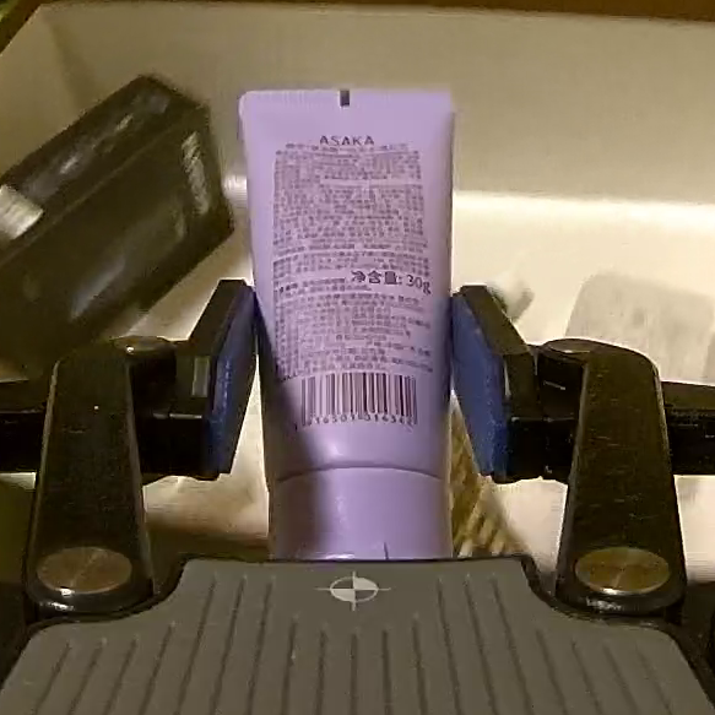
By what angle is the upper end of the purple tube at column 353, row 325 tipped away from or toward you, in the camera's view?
away from me by 17 degrees

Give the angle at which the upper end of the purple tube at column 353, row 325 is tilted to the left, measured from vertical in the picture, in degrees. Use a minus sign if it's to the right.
1

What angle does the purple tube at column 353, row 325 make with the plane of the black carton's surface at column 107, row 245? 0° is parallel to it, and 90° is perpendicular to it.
31 degrees

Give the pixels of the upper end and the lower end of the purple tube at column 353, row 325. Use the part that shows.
column 348, row 87 and column 359, row 562

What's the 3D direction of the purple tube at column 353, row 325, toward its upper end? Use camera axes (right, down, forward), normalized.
(-0.02, -0.97, 0.24)

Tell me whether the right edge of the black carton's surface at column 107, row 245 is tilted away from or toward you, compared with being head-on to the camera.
away from me

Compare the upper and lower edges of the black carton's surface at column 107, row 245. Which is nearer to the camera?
the upper edge

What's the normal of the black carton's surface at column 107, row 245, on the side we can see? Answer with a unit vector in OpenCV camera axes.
(0.81, 0.41, -0.43)

